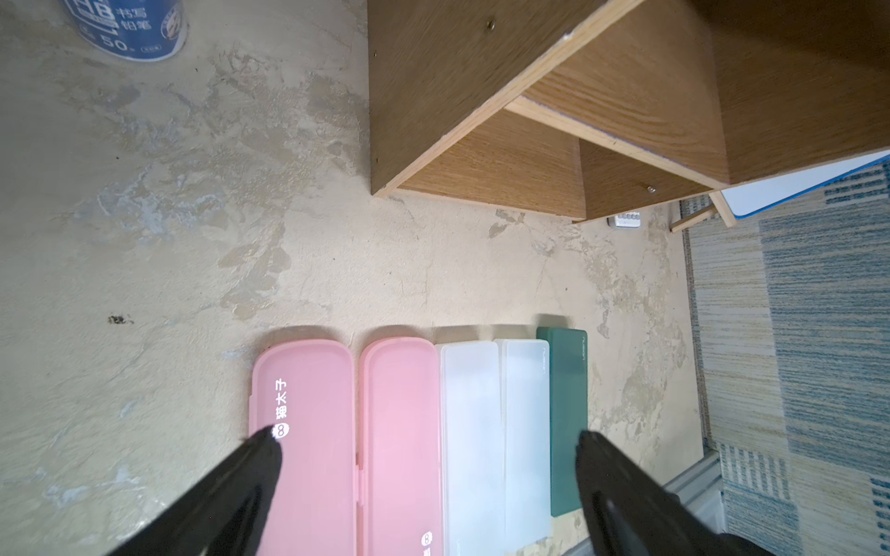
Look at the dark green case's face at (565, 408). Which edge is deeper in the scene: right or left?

Right

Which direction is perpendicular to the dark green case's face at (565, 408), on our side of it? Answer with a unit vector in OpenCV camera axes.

[0.48, -0.04, -0.87]

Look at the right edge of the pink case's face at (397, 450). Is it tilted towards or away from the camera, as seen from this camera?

Away

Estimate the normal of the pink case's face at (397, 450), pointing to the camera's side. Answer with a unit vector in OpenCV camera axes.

[0.59, -0.08, -0.80]

